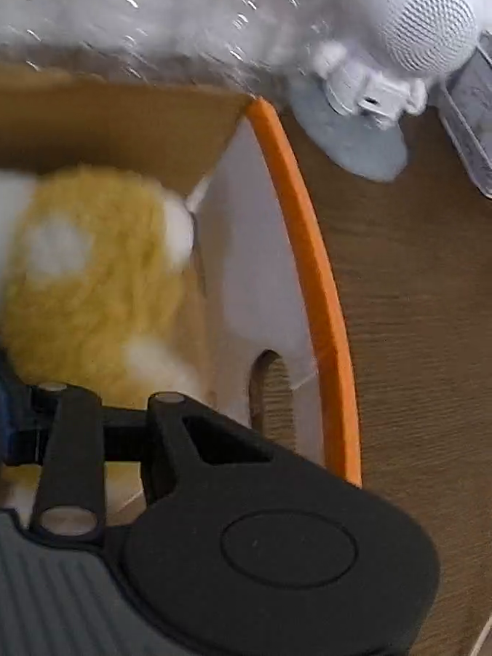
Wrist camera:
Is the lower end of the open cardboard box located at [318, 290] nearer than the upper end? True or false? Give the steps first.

Ends: lower [345, 488]; upper [257, 98]
Axis, upper to lower (right, down, forward): (0.18, 0.94, -0.30)
Result: True

